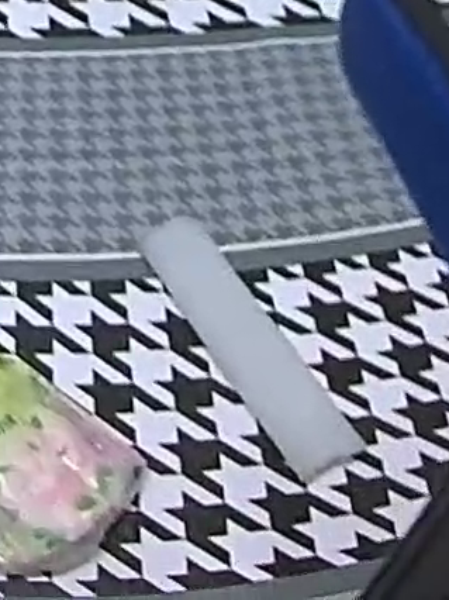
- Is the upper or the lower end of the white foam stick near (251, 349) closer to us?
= lower
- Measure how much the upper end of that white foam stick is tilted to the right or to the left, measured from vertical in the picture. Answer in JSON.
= {"direction": "left", "degrees": 36}
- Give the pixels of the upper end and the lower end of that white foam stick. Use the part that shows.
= (163, 222) and (340, 470)
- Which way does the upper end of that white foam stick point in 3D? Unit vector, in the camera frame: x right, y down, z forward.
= [-0.53, -0.79, 0.31]
